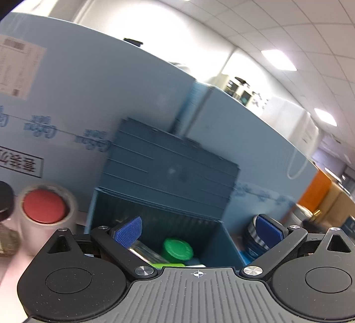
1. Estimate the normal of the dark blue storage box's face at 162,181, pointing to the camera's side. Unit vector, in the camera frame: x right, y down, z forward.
[0.34, 0.13, -0.93]
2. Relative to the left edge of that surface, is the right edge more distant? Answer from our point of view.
Yep.
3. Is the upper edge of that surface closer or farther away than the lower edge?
Closer.
